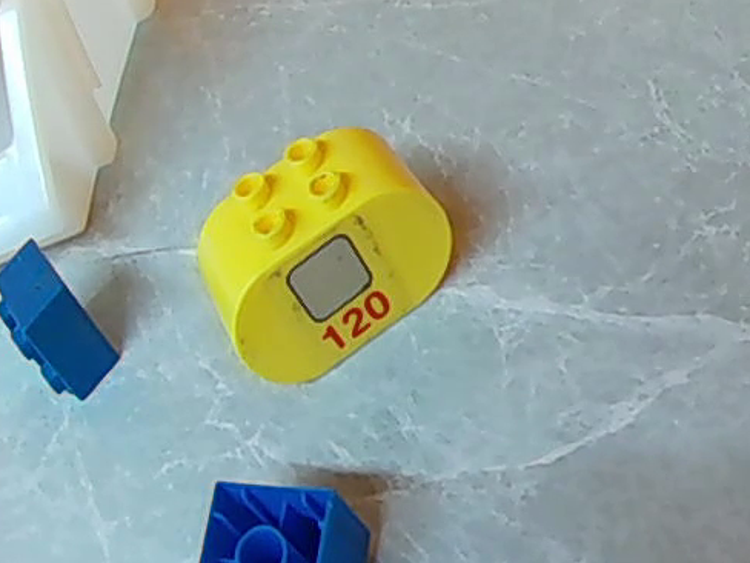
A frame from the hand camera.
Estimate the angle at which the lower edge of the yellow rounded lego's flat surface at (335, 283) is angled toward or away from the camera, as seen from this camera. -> Away from the camera by 35°
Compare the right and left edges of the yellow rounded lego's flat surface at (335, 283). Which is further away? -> The right edge
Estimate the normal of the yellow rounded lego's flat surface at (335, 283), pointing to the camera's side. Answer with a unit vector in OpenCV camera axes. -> (0.43, 0.52, -0.74)
